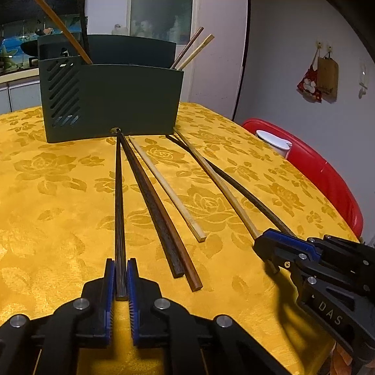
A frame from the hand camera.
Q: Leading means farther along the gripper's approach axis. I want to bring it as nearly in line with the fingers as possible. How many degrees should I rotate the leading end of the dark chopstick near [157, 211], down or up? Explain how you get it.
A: Ends: upper [117, 131]; lower [192, 292]
Axis, lower to upper (right, down, forward): x=-0.42, y=-0.59, z=0.69
Fingers: x=-0.34, y=-0.12, z=0.93
Result: Turn it 29° down
